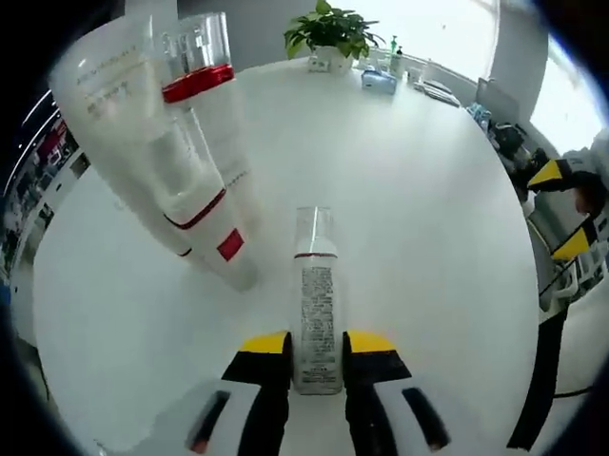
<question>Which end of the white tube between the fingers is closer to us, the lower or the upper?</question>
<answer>Lower</answer>
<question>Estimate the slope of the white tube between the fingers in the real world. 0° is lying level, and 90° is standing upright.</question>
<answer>0°</answer>
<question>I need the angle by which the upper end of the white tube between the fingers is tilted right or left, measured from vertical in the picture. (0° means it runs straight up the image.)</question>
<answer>2° left</answer>
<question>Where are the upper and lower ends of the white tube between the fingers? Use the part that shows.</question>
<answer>column 313, row 207 and column 319, row 394</answer>
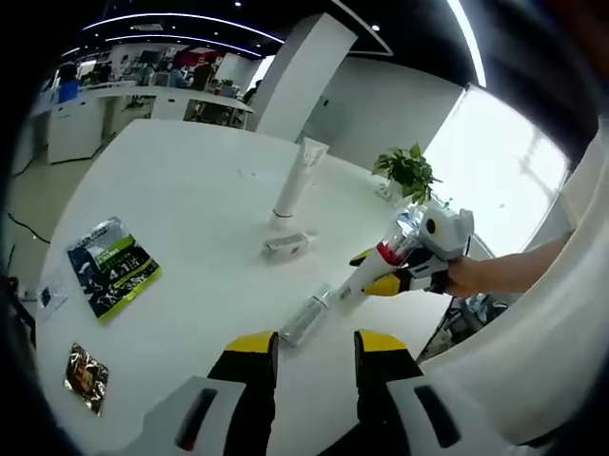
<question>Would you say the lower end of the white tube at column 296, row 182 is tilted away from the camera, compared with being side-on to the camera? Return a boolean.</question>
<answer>True</answer>
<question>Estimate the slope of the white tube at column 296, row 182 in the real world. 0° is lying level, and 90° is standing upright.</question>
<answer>89°</answer>
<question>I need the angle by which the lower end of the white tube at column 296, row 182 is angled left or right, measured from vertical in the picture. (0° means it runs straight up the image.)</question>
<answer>25° left</answer>
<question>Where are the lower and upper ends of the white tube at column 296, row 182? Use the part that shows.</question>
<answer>column 277, row 226 and column 316, row 140</answer>
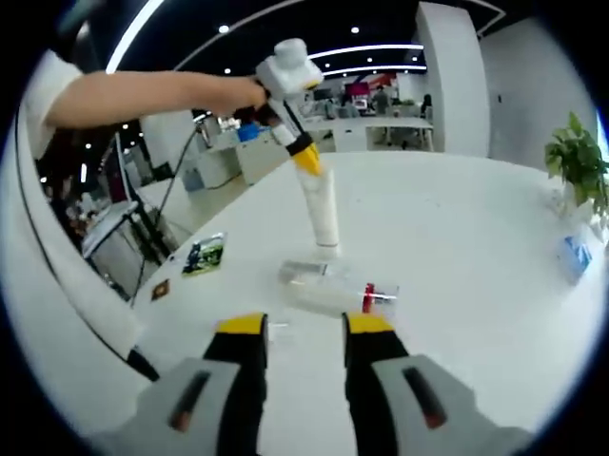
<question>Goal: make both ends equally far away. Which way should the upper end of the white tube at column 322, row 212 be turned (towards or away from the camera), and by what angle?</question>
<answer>Turn it 32° away from the camera</answer>
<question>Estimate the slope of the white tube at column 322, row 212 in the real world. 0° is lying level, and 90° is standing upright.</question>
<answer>89°</answer>
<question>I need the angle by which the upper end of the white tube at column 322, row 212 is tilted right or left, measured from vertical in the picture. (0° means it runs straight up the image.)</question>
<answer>9° left</answer>
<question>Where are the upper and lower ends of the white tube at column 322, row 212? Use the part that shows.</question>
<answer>column 315, row 167 and column 329, row 258</answer>
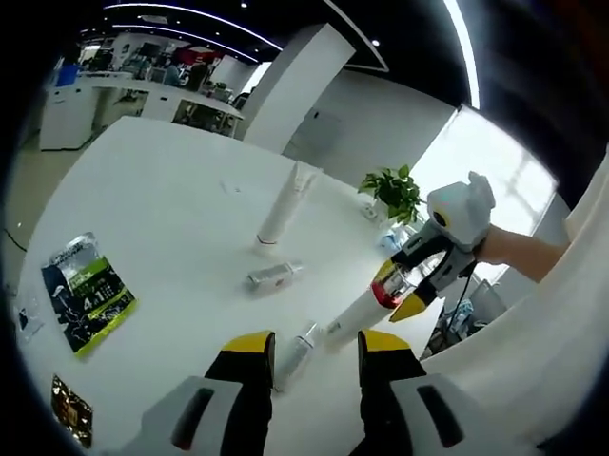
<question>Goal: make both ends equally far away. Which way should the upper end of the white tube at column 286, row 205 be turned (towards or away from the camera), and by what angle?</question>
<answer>Turn it 24° away from the camera</answer>
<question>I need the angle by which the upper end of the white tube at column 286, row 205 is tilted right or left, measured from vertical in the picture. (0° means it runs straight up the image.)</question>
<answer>29° right</answer>
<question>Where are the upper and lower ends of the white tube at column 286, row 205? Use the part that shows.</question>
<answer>column 310, row 164 and column 263, row 248</answer>
